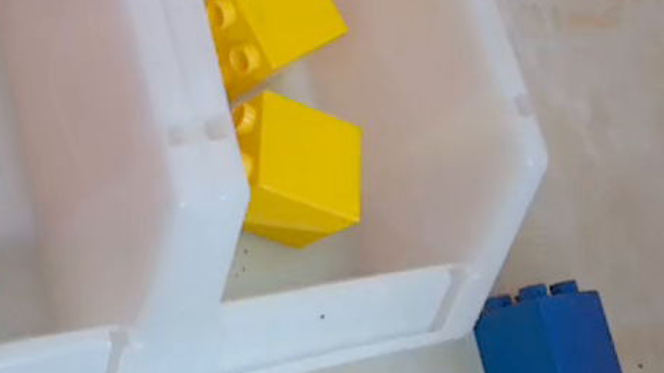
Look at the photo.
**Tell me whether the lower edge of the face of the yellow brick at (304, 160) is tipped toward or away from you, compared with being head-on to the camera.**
Toward me.

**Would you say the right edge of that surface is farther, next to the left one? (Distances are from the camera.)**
Yes.

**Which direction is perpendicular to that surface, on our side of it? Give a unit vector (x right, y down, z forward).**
x=0.62, y=-0.28, z=-0.73

